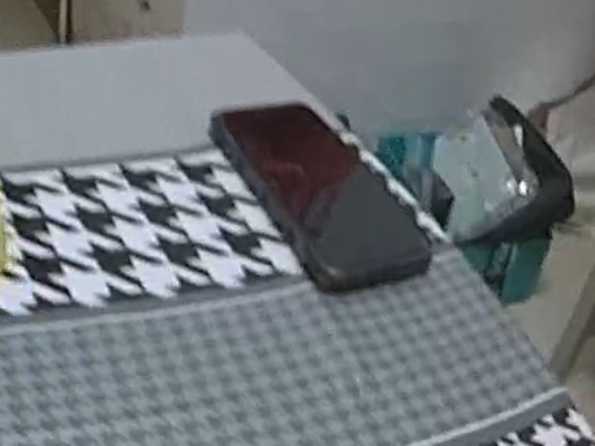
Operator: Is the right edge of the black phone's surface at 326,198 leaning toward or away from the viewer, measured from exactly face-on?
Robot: away from the viewer
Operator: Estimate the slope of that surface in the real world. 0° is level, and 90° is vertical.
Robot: 1°
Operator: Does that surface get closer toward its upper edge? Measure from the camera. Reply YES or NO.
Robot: NO
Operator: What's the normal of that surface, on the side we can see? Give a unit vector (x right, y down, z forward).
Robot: [0.20, -0.81, -0.56]
